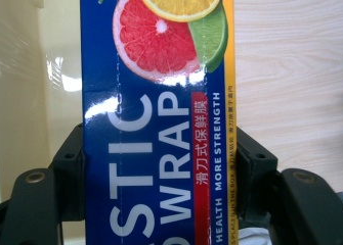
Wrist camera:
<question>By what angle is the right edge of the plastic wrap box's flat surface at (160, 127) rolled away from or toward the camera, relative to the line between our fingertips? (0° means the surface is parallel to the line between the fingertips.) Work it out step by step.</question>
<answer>Normal (right, down, forward): [0.18, -0.02, -0.98]
Line between the fingertips: [0.98, 0.00, 0.17]
Result: 1 degree away from the camera</answer>
